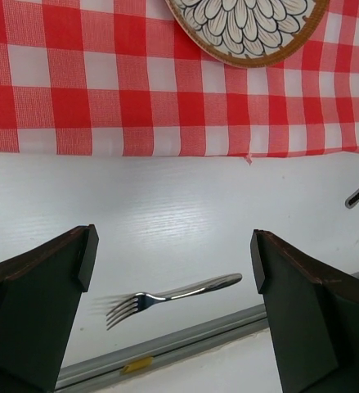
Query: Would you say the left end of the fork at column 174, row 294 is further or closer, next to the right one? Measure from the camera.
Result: closer
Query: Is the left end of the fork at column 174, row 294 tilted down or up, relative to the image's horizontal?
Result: down
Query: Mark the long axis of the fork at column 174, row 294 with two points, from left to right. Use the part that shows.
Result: column 103, row 312 and column 242, row 277
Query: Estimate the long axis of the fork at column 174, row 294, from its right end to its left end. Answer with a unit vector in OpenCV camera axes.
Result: [-0.91, 0.10, -0.41]
